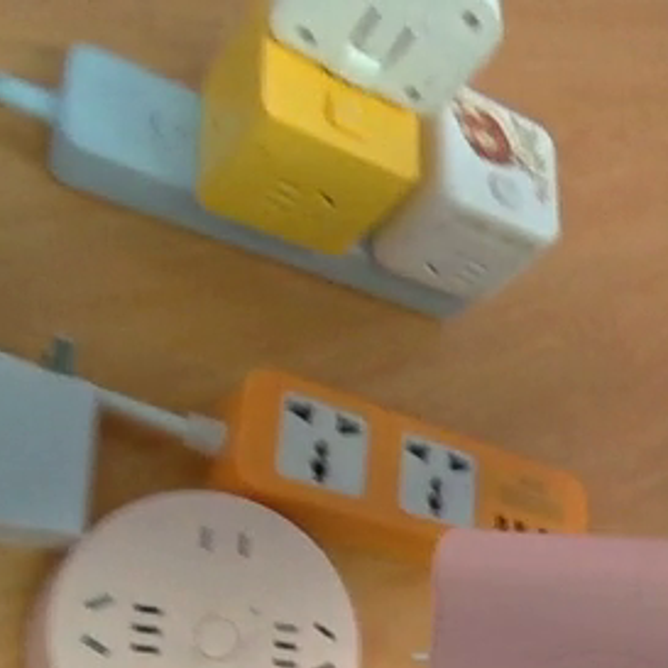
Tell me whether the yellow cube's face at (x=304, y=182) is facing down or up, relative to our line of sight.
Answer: down
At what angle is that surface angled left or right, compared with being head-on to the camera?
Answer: 6° left
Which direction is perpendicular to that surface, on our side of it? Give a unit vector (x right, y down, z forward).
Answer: (-0.04, 0.86, -0.51)
